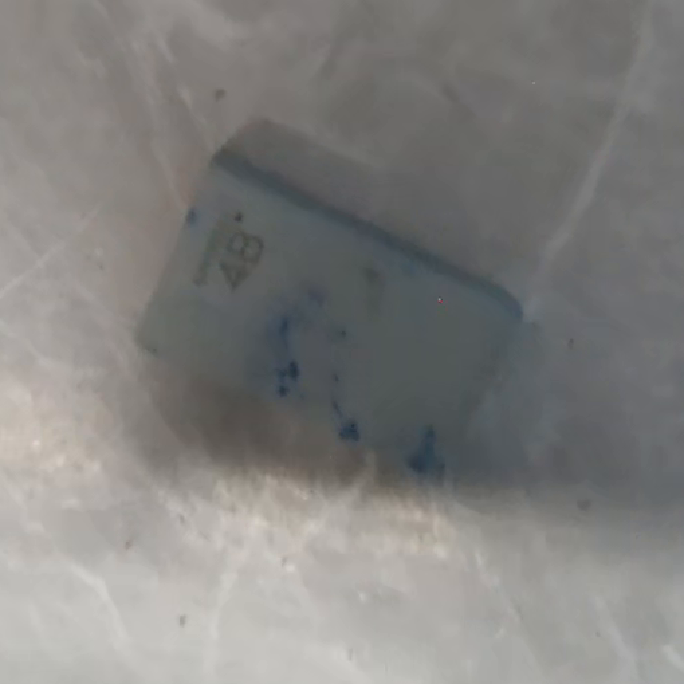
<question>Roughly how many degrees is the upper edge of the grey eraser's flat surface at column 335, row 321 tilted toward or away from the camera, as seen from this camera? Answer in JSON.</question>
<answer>{"direction": "toward", "degrees": 17}</answer>
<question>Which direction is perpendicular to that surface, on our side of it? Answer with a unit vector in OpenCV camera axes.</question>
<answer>[0.01, 0.32, -0.95]</answer>
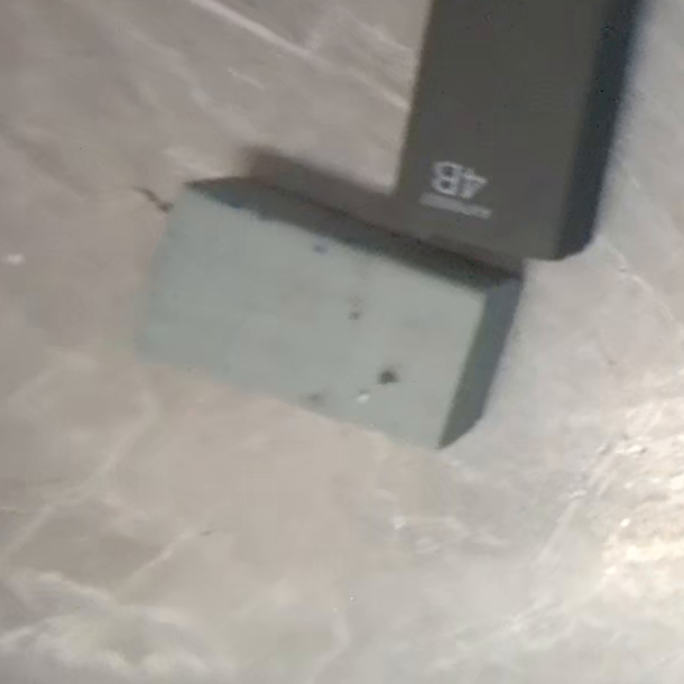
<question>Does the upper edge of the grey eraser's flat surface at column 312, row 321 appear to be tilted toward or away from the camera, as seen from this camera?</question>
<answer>toward</answer>
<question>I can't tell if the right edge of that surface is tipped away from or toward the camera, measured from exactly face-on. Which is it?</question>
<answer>toward</answer>
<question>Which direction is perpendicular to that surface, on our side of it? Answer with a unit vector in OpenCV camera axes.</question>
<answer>[-0.63, 0.24, -0.74]</answer>
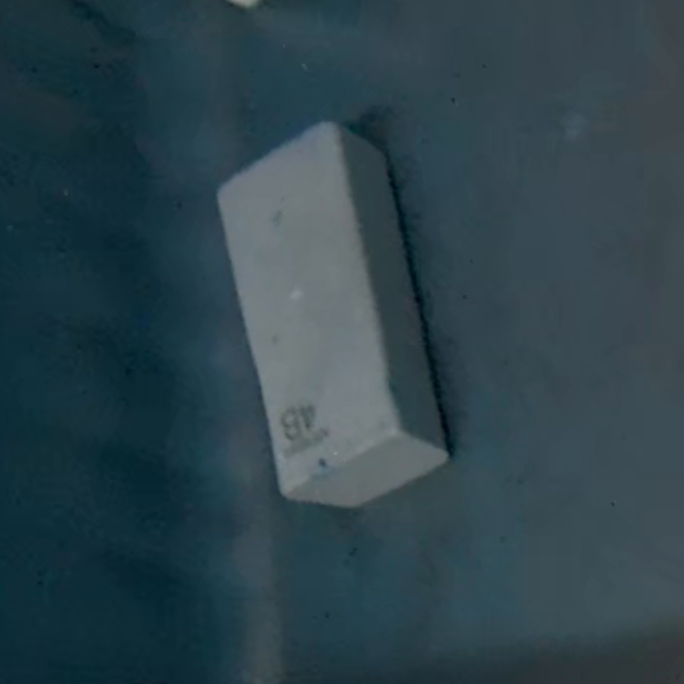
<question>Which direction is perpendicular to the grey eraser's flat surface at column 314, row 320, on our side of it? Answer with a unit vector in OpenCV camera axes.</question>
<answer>[-0.73, -0.31, -0.61]</answer>
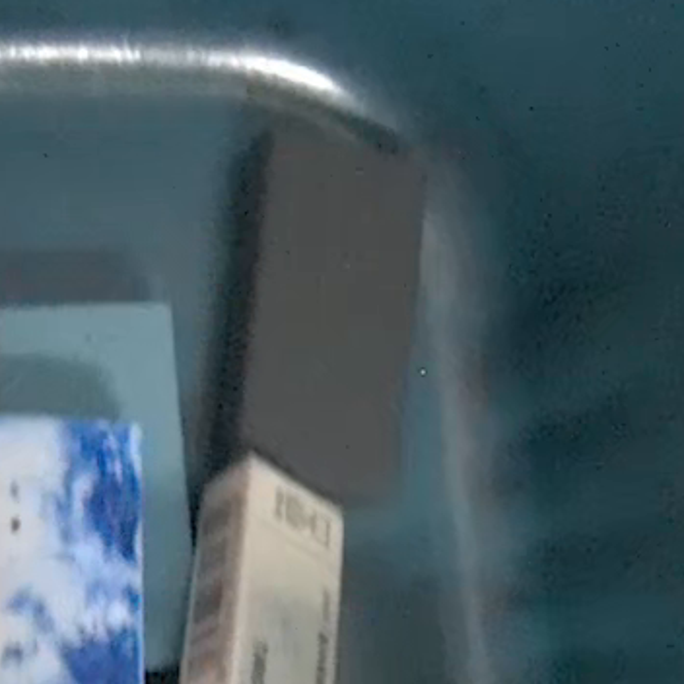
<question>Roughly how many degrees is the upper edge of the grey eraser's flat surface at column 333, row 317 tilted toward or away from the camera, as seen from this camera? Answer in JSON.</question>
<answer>{"direction": "away", "degrees": 15}</answer>
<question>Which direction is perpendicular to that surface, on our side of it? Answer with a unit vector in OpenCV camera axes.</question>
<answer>[0.37, -0.22, -0.90]</answer>
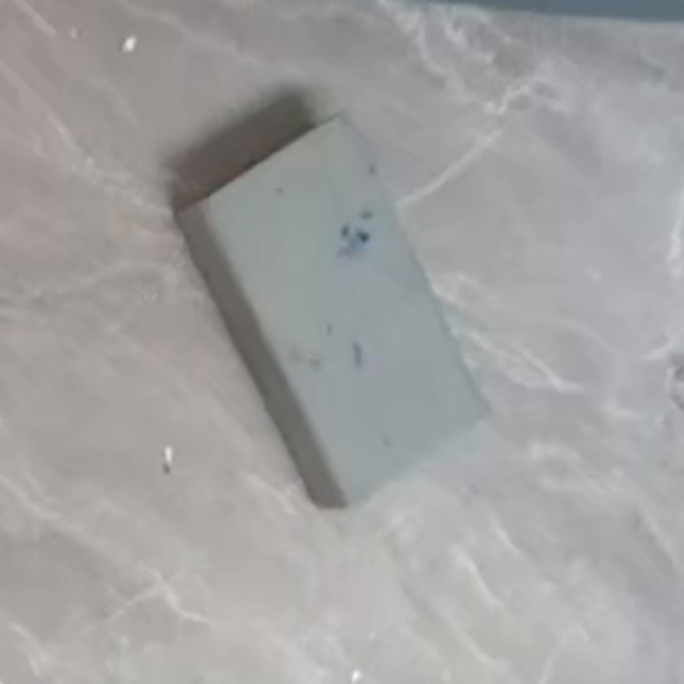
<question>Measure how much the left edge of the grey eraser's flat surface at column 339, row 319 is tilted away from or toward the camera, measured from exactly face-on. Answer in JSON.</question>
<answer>{"direction": "toward", "degrees": 27}</answer>
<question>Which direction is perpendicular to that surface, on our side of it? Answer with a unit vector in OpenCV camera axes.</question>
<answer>[0.45, -0.07, -0.89]</answer>
